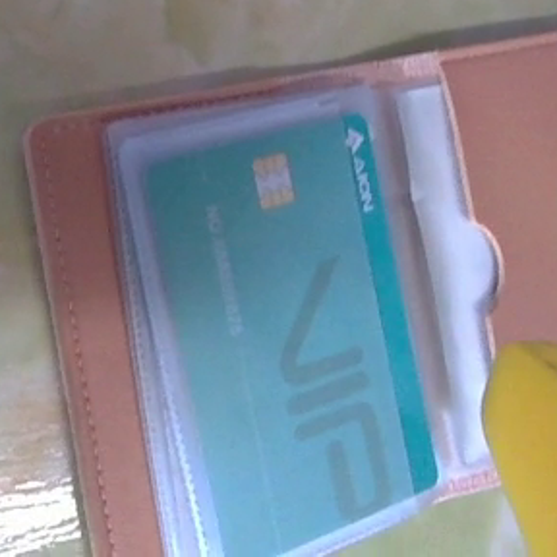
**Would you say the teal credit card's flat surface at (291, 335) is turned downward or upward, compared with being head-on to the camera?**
Downward.

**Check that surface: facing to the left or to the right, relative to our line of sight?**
To the right.

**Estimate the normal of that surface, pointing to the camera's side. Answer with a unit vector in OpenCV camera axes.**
(0.50, 0.15, -0.85)

